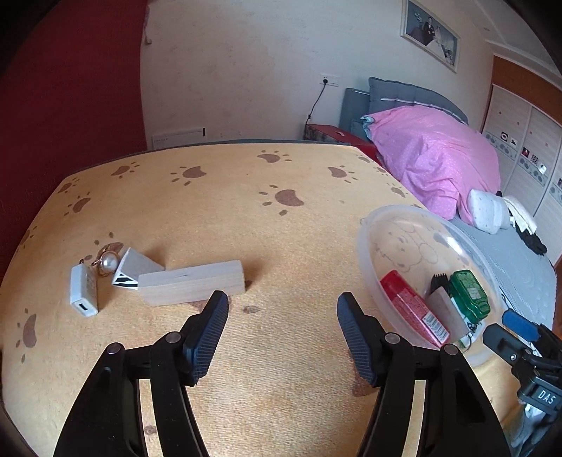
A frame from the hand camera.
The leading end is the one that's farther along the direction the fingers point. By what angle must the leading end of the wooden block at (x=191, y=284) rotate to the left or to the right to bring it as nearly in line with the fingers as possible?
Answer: Turn it 70 deg left.
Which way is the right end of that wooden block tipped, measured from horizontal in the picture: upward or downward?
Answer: Up.
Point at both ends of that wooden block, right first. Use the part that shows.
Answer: (x=243, y=272) and (x=139, y=294)
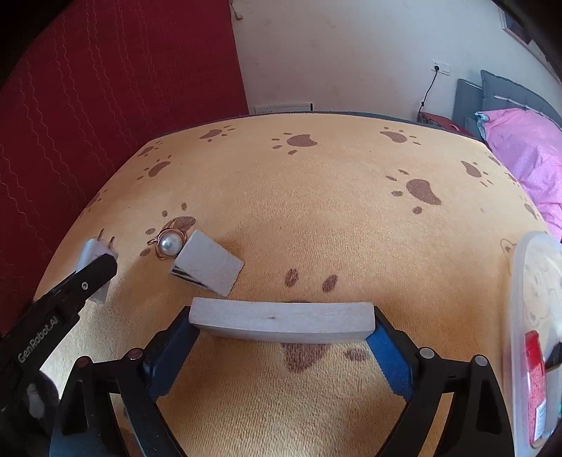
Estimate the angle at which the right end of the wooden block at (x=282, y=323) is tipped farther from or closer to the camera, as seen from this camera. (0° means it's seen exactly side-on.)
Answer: 4 deg closer.
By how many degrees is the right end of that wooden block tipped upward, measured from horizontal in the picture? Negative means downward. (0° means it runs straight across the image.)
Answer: -3
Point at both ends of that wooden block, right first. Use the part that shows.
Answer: (x=375, y=322) and (x=189, y=314)
